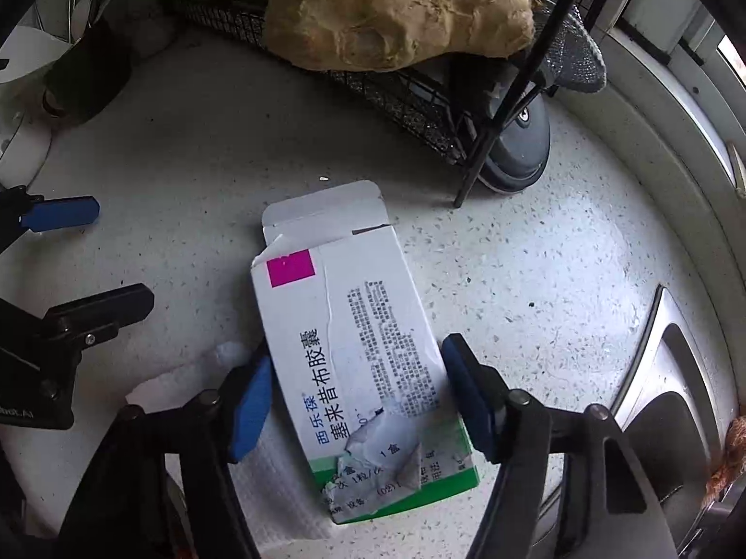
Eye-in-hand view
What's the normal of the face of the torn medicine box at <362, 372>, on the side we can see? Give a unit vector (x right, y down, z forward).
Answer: (0.02, -0.23, -0.97)
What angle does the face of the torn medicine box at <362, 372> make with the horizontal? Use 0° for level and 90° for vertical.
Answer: 1 degree
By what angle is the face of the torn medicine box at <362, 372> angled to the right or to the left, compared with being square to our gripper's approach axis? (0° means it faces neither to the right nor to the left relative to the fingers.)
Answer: 0 degrees
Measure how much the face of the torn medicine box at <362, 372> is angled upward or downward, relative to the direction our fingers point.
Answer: 31 degrees upward
